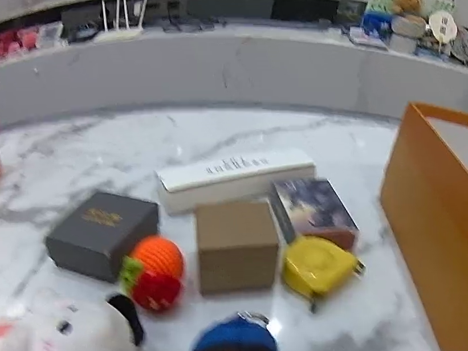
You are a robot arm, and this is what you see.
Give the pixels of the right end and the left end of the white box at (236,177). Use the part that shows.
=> (314,159) and (159,199)
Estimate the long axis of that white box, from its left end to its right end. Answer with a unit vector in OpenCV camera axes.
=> (0.92, -0.21, 0.33)
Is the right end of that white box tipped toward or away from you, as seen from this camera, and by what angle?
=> away by 20 degrees
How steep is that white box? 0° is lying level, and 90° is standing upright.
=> 3 degrees
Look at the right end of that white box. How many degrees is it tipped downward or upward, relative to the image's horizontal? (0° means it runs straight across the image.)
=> up by 14 degrees
